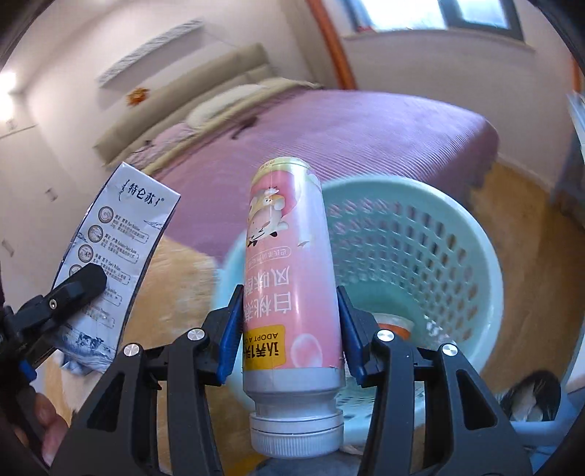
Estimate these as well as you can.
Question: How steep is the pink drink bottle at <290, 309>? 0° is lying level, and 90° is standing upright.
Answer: 10 degrees.

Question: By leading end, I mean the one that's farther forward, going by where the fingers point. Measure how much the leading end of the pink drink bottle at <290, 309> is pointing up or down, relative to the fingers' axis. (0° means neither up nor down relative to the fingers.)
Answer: Up by 42 degrees.

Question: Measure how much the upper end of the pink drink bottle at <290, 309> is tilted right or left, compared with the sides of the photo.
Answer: Left by 3 degrees.

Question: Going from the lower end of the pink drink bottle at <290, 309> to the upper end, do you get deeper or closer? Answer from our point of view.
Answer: Deeper.

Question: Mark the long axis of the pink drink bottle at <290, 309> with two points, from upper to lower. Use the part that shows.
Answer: <284, 156> and <298, 458>

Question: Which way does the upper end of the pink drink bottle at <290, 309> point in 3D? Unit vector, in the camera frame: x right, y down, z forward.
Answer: [-0.05, -0.83, 0.55]

